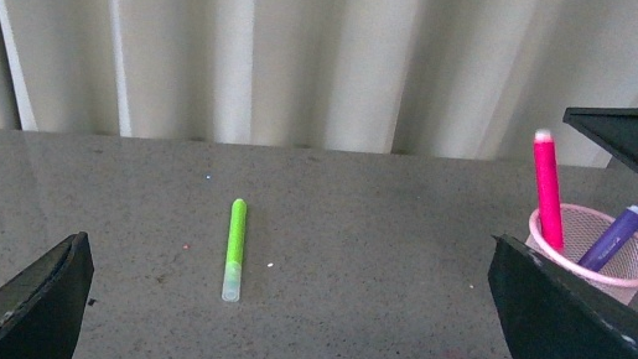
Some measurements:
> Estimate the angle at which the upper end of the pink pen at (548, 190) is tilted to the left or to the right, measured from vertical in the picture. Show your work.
Ends: upper (542, 130); lower (553, 251)
Result: to the left by 5°
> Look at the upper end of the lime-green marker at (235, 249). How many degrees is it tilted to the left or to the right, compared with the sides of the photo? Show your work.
Ends: upper (240, 199); lower (230, 301)
Result: to the right by 5°
